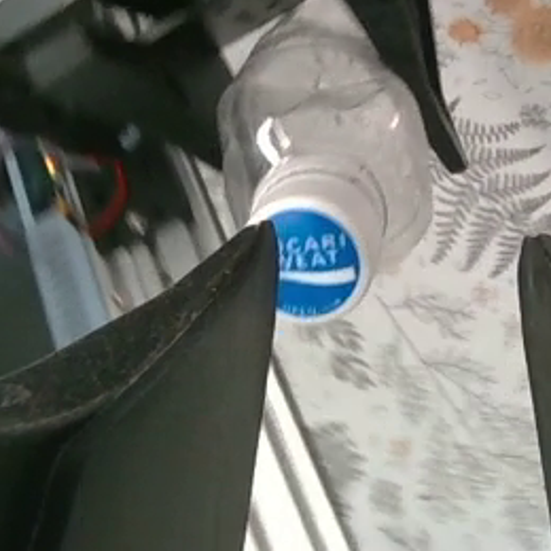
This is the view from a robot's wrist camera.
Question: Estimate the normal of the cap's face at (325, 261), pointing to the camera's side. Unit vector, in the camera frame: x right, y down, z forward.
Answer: x=-0.20, y=0.38, z=-0.90

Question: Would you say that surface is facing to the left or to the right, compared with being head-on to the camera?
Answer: to the left

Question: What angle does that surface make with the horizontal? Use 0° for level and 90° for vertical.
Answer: 40°

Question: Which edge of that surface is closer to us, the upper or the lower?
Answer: the upper edge

